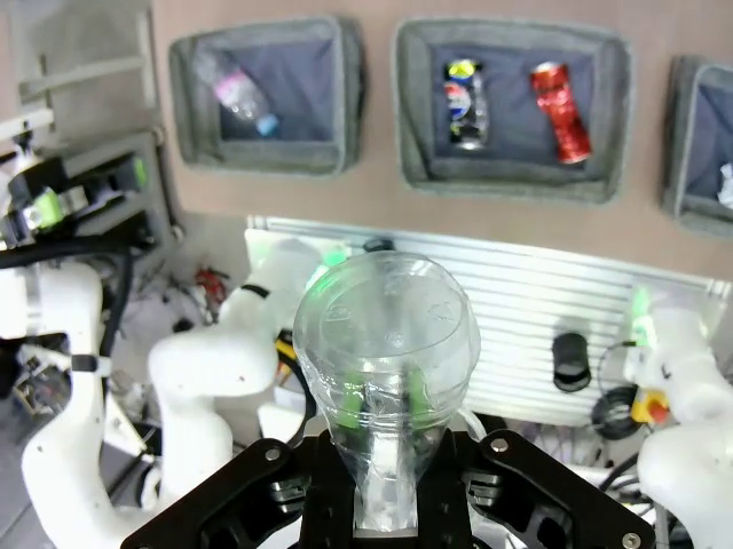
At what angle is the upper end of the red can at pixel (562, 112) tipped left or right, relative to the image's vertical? 24 degrees left.
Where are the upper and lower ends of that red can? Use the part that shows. (540, 64) and (582, 161)
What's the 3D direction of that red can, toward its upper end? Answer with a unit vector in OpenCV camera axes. x=-0.48, y=-0.84, z=-0.27
